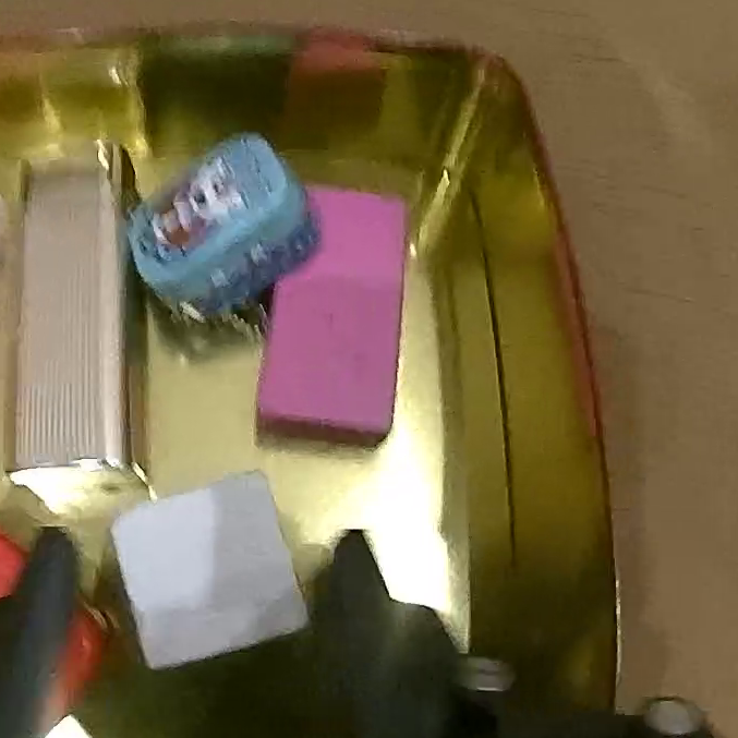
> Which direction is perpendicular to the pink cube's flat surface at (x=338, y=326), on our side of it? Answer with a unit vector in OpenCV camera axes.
[0.16, -0.28, -0.95]
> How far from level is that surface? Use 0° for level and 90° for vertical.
3°
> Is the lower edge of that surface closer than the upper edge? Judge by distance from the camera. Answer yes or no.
yes
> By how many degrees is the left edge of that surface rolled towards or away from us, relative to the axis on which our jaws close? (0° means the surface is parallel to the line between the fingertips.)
5° away from us
